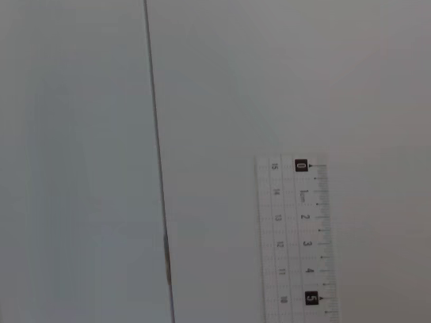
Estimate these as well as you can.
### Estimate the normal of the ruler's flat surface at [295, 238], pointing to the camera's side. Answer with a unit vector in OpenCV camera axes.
[-0.65, 0.11, -0.75]

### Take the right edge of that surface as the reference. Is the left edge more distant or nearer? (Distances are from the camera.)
More distant.

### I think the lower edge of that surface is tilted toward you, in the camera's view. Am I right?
No.

